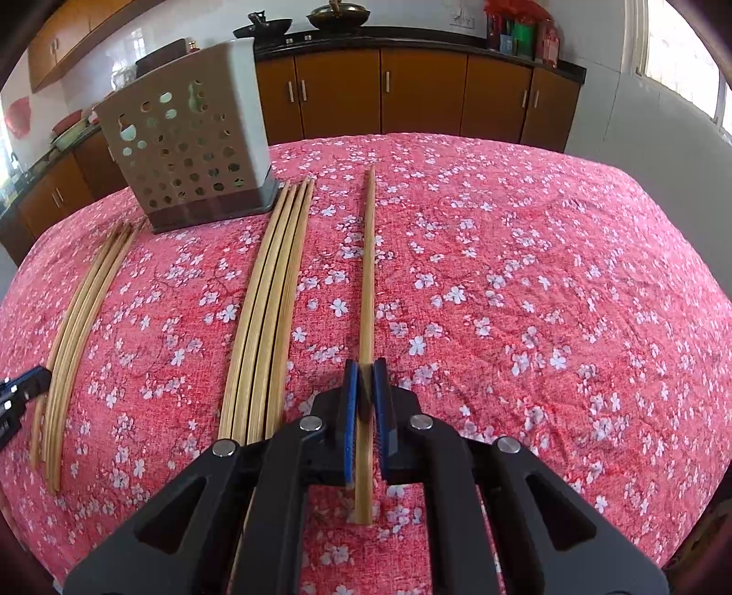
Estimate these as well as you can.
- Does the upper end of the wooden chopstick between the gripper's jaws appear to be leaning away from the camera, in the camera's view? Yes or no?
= Yes.
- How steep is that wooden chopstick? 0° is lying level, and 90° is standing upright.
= 0°.
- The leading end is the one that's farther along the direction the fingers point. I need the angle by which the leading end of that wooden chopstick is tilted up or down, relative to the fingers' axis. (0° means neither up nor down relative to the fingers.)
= Up by 37°.
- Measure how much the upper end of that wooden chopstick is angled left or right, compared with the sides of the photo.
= Right by 2°.
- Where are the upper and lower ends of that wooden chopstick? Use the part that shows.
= (371, 166) and (361, 524)
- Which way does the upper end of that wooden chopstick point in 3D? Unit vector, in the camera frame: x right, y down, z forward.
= [0.02, -0.79, 0.61]
